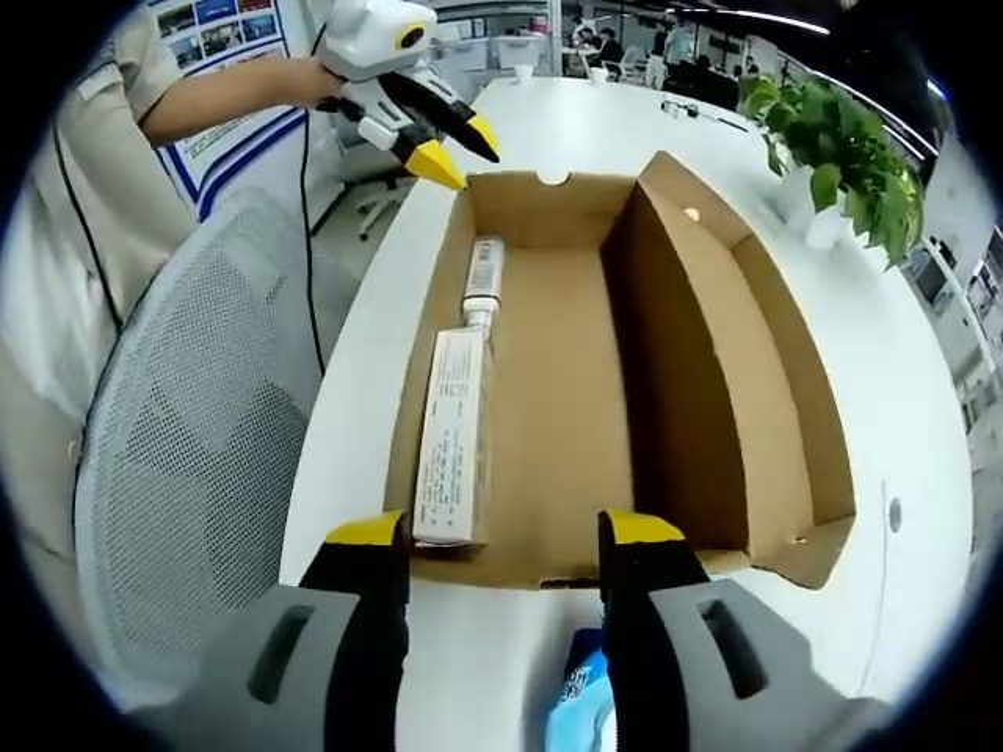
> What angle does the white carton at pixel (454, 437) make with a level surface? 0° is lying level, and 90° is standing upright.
0°
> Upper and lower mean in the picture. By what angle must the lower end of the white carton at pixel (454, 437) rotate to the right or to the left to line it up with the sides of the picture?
turn it right by 5°
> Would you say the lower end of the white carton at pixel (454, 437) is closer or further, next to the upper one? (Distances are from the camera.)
closer
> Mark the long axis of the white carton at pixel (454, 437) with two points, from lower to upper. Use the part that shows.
(447, 547) and (465, 327)
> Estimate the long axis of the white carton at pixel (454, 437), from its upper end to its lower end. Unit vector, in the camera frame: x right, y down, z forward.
x=-0.03, y=0.87, z=-0.49
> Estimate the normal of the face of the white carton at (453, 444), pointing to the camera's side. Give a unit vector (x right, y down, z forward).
x=-0.02, y=-0.50, z=-0.87
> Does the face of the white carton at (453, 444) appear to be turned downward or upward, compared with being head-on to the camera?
up
